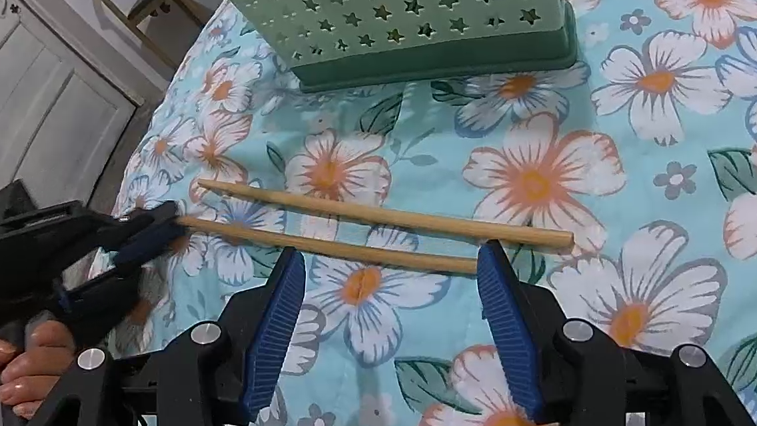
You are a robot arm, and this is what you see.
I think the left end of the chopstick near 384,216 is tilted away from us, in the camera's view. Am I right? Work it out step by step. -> Ends: left 197,182; right 573,241
Axis, right to left (right, down, forward): (-0.83, -0.13, 0.54)
Result: yes
